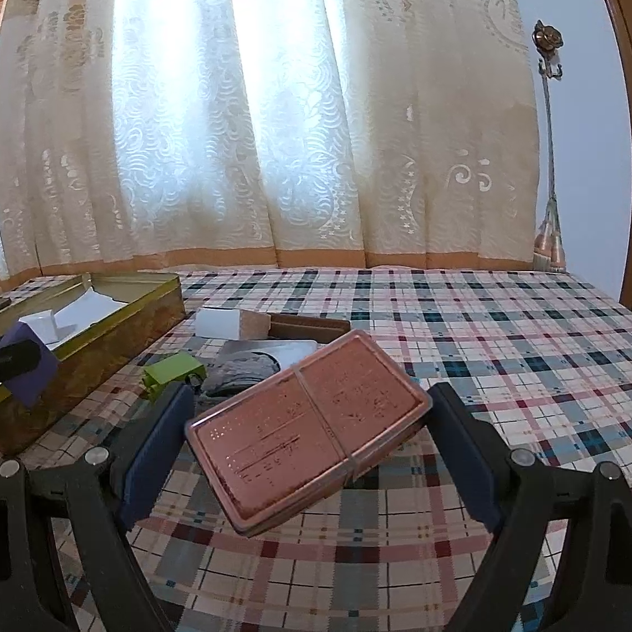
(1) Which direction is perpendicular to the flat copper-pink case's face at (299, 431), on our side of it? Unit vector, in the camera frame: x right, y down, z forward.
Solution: [-0.01, -0.68, -0.74]
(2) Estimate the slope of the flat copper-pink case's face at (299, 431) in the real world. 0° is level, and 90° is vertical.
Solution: 23 degrees
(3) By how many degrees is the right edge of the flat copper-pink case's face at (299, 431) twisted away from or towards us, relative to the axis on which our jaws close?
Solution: 2 degrees towards
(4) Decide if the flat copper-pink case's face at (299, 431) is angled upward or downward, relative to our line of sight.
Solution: up
